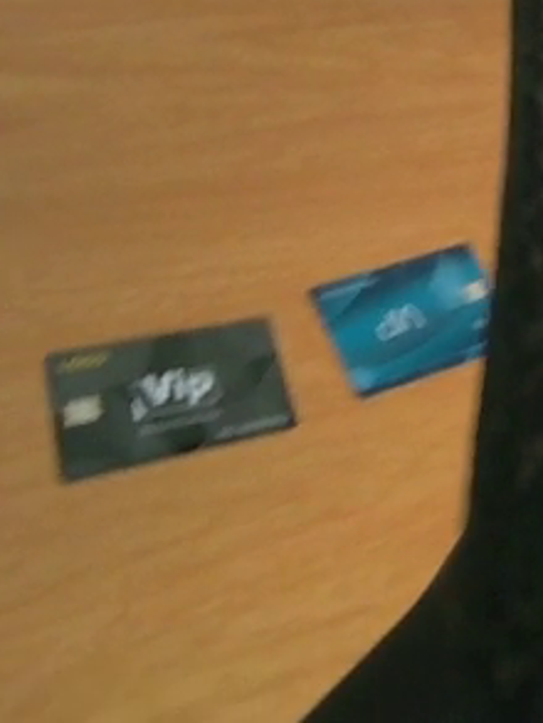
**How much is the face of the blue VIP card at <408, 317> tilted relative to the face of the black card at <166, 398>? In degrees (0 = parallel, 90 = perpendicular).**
0 degrees

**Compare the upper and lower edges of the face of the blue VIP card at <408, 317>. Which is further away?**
the upper edge

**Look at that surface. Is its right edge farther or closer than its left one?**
farther

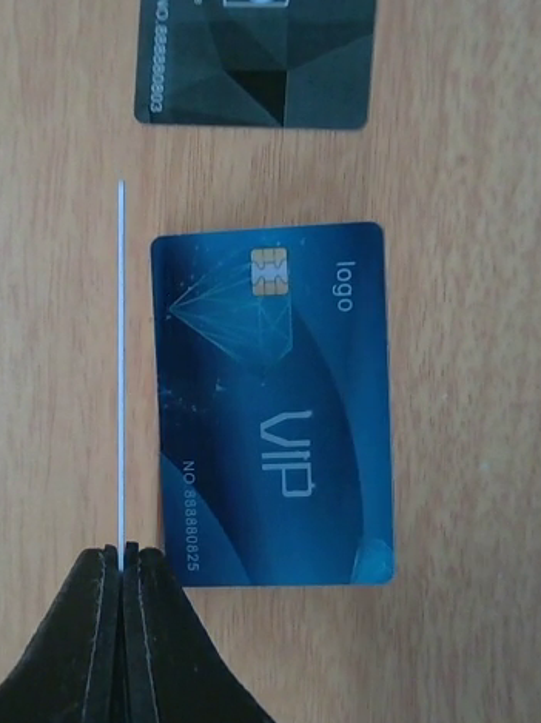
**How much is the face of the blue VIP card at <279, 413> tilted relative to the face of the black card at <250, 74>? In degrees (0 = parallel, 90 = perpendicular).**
0 degrees

